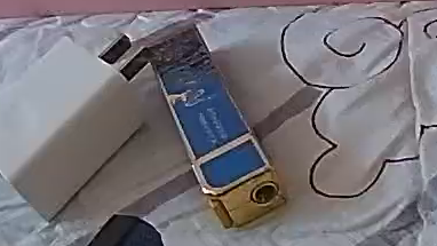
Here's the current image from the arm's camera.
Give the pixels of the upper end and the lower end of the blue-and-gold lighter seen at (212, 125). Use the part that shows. (169, 30) and (258, 219)
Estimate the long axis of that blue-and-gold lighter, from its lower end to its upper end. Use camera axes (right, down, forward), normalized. (-0.30, -0.61, 0.73)
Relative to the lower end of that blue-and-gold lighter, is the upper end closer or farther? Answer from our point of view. Farther
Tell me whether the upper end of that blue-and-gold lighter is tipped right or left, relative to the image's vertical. Left
